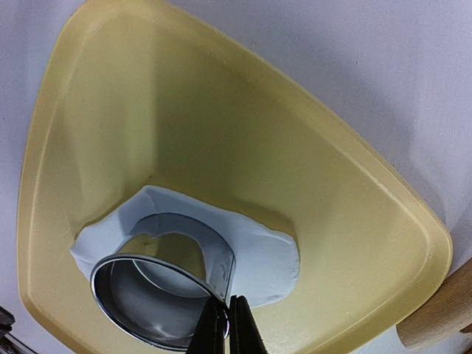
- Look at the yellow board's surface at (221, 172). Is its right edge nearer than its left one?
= Yes
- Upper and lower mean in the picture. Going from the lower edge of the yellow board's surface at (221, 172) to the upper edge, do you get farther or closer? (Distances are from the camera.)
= Closer
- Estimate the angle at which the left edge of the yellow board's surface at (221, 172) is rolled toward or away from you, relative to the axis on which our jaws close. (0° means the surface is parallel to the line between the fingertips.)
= 10° away from me
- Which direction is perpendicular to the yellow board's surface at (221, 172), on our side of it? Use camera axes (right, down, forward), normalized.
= (-0.16, 0.33, -0.93)
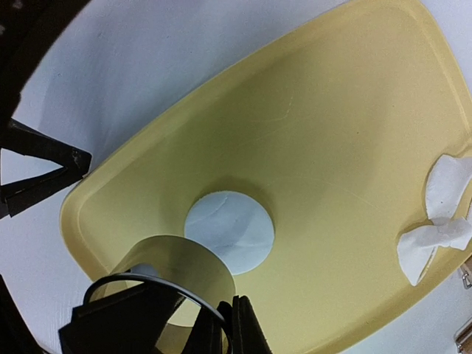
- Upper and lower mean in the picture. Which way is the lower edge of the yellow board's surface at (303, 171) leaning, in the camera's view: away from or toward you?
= Away from me
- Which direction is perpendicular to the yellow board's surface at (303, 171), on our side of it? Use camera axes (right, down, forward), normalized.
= (-0.01, 0.18, -0.98)
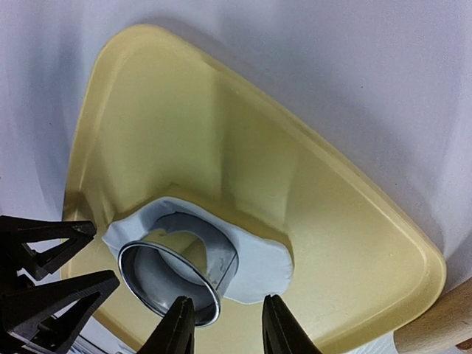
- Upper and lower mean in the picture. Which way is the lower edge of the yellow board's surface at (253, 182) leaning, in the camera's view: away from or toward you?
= Away from me
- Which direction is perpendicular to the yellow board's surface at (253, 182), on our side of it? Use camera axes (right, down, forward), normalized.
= (-0.33, 0.36, -0.87)
